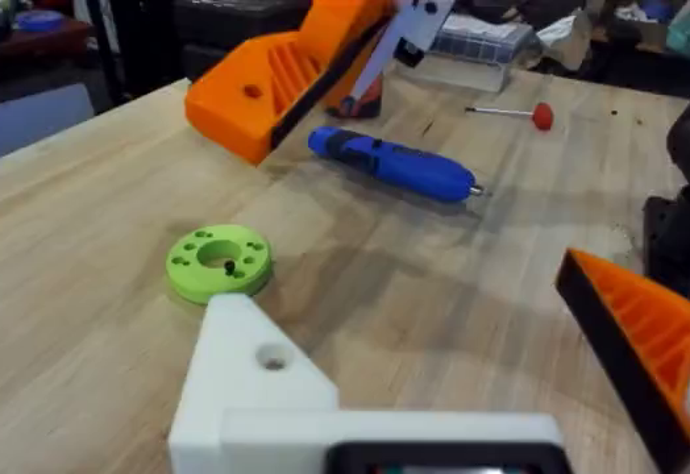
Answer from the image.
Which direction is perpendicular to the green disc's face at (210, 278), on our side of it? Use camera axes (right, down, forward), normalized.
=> x=0.03, y=-0.78, z=-0.63
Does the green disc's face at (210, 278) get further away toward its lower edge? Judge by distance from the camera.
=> No.
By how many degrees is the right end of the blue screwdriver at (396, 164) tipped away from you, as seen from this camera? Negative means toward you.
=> -25
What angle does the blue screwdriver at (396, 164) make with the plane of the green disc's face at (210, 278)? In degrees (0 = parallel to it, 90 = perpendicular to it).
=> 1 deg.
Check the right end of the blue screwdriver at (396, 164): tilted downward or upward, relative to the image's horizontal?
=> Downward.
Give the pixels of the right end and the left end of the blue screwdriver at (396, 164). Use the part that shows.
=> (484, 193) and (309, 135)
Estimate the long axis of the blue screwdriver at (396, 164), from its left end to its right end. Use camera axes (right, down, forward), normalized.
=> x=0.82, y=0.36, z=-0.45
